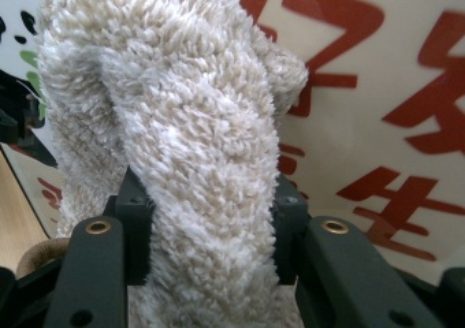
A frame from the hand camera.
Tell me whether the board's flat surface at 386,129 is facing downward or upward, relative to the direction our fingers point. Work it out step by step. Normal (right, down, forward): x=-0.33, y=0.62, z=-0.72
Fingers: x=-0.19, y=-0.29, z=0.94
Result: down
